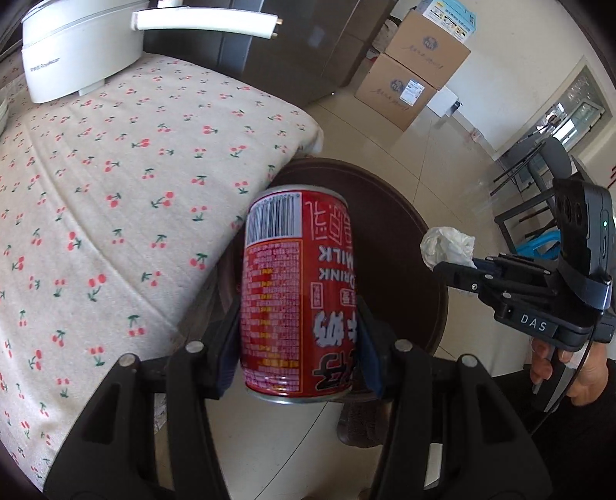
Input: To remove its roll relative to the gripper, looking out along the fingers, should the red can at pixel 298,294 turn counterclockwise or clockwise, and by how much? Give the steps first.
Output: Ends: upper 294,185; lower 301,403
Axis, lower to upper (right, down, forward): x=-0.05, y=-0.96, z=0.29
Fingers: x=-0.05, y=-0.30, z=0.95
Result: Turn it clockwise by 2 deg
